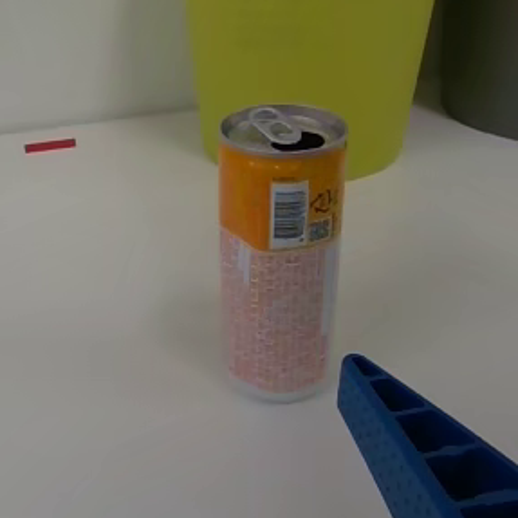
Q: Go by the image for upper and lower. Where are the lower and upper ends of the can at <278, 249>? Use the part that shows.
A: <274, 397> and <281, 105>
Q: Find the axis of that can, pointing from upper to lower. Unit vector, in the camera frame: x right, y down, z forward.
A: x=-0.02, y=0.85, z=0.53
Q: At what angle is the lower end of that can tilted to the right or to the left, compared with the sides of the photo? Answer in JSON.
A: {"direction": "left", "degrees": 1}
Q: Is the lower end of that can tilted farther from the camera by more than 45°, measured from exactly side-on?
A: no
